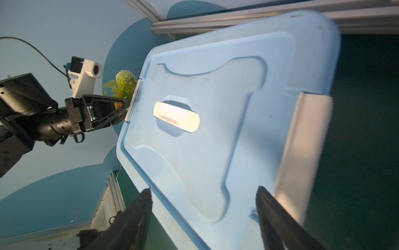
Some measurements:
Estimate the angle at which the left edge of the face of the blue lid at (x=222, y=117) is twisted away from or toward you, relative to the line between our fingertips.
Away from me by 42 degrees.

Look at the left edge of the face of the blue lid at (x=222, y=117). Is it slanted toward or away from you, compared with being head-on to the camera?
Away from me.

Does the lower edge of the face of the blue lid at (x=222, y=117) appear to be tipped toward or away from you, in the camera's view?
Toward me.

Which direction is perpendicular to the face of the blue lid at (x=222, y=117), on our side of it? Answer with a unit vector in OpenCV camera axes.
(-0.66, -0.17, -0.73)

